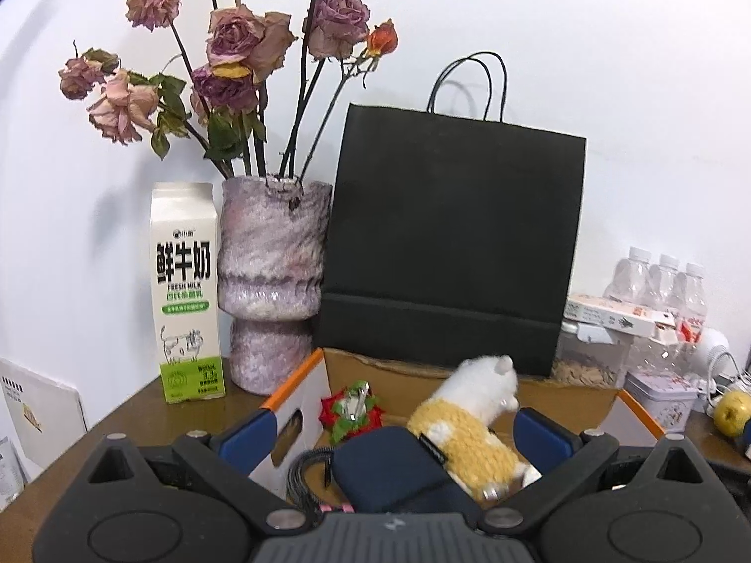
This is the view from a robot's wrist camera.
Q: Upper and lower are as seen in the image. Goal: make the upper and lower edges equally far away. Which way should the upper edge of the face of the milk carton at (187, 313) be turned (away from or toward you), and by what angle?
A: turn it away from me by 14°
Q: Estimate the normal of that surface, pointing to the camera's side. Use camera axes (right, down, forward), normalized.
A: x=0.55, y=0.18, z=-0.82
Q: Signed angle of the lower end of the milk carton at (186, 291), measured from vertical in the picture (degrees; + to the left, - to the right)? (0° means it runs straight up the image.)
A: -2
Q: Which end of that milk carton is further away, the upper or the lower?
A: the lower end
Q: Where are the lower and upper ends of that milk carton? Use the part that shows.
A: (196, 400) and (187, 182)
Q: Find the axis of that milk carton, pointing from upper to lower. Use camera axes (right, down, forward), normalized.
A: x=-0.07, y=0.99, z=0.15
